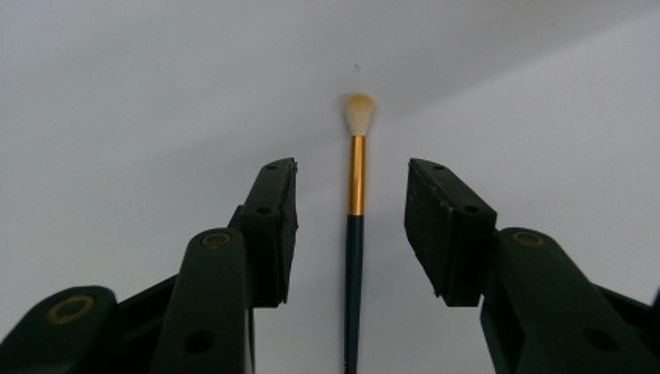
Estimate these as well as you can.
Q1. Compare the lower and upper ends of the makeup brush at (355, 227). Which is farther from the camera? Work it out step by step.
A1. Ends: upper (360, 94); lower (350, 373)
Axis, lower to upper (right, down, forward): x=0.02, y=-0.99, z=-0.14
Result: The lower end

